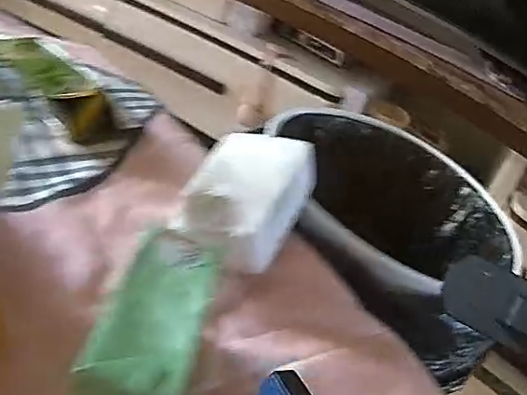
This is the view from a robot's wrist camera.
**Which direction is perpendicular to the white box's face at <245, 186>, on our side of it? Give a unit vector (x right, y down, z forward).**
x=-0.06, y=-0.77, z=-0.63

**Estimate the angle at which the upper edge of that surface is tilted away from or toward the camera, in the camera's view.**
Away by 52 degrees.

